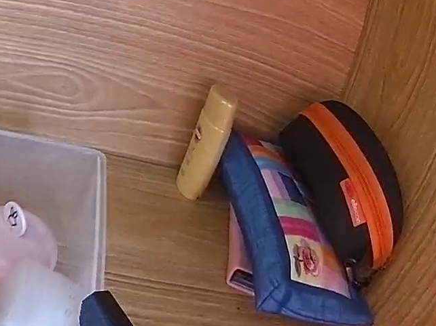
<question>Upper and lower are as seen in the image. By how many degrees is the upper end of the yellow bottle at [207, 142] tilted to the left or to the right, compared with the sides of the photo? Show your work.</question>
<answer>Ends: upper [225, 87]; lower [185, 197]
Result: 20° to the right.</answer>
